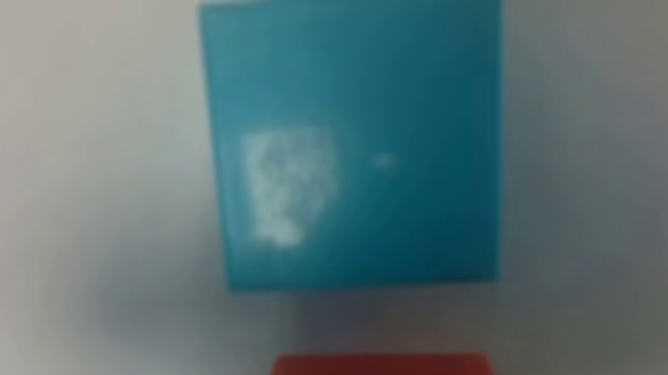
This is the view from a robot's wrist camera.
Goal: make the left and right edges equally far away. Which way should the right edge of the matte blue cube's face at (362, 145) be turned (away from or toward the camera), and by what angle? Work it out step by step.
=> Normal (right, down, forward): x=-0.05, y=0.14, z=-0.99
Result: turn it away from the camera by 1 deg
